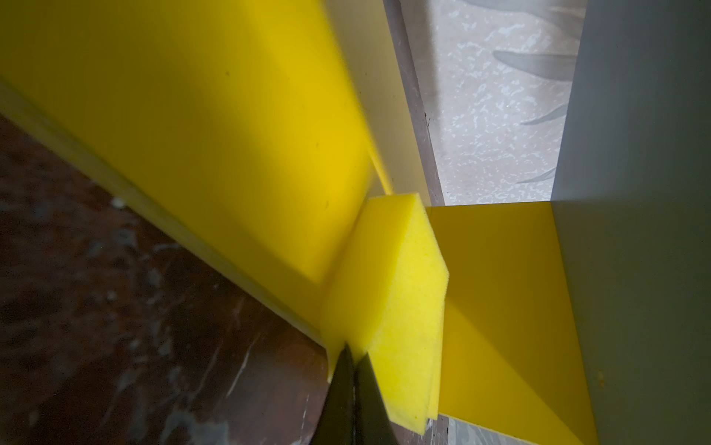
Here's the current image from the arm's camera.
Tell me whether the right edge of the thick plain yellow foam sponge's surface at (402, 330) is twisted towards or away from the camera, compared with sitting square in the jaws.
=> Away from the camera
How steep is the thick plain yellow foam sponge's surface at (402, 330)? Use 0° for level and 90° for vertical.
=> 13°
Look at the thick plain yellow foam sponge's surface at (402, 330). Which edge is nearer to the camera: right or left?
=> The left edge
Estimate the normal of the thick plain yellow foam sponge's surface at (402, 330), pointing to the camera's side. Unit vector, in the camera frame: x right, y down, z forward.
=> (0.76, -0.09, -0.65)
